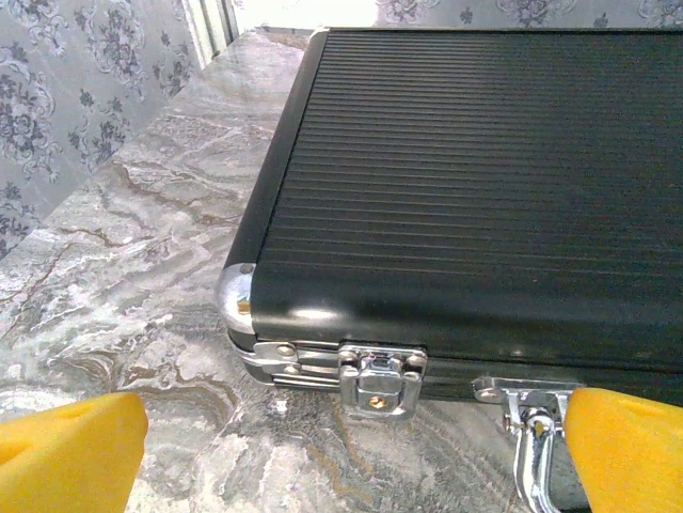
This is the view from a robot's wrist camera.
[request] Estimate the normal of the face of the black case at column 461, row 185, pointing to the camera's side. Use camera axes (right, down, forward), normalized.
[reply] [-0.05, -0.66, -0.75]
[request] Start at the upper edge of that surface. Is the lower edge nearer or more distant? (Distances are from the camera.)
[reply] Nearer
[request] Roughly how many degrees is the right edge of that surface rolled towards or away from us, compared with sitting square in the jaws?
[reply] 2° towards
